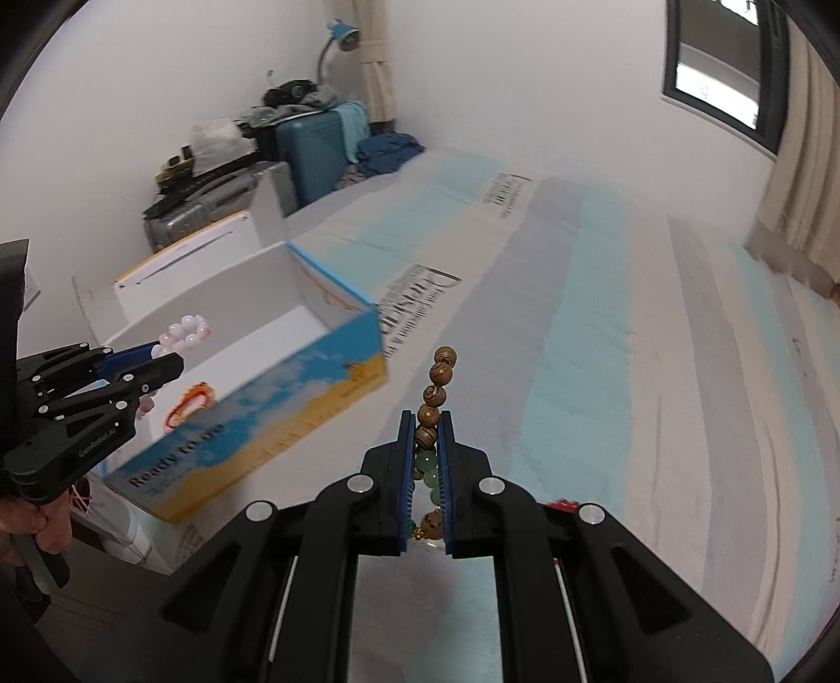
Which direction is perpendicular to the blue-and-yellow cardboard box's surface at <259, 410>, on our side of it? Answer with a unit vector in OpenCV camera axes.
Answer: (0.67, 0.52, -0.53)
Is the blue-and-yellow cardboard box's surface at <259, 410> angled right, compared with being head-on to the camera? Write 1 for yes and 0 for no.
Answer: 1
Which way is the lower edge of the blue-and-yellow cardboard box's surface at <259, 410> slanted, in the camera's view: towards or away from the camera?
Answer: Away from the camera
